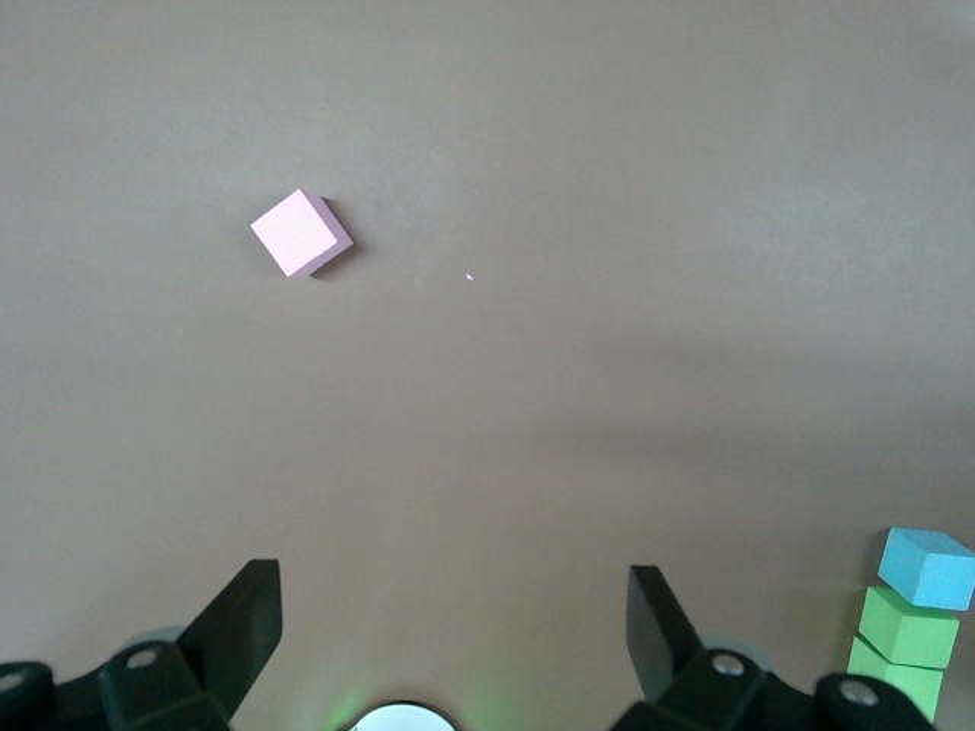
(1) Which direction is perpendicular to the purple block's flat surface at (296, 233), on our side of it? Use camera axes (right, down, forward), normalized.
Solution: (-0.02, 0.21, -0.98)
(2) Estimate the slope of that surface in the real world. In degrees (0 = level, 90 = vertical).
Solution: 2 degrees.
